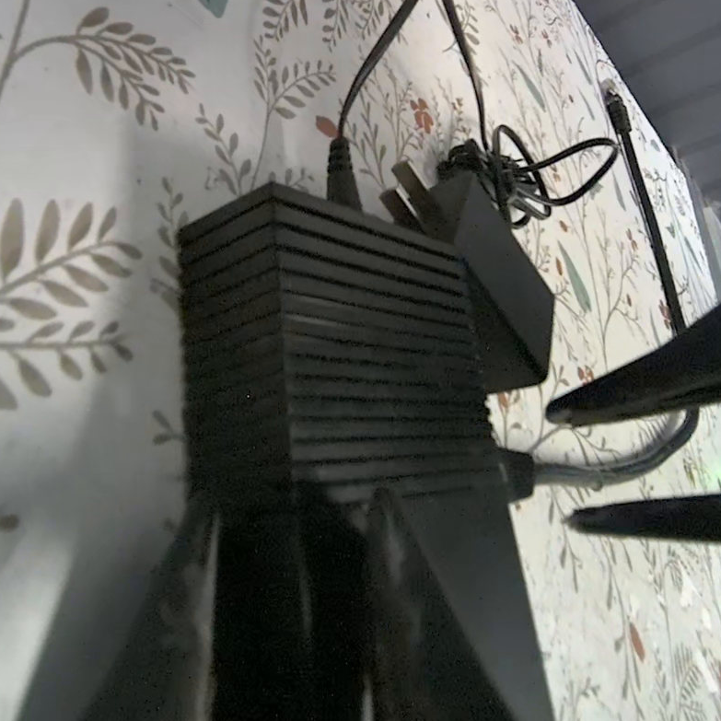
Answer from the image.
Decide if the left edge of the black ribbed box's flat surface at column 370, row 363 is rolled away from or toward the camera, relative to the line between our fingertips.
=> Toward the camera.
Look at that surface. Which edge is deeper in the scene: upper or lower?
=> The upper edge.
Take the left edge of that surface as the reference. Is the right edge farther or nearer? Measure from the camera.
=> Farther.
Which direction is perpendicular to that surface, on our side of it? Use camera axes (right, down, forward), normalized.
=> [0.77, -0.20, -0.61]
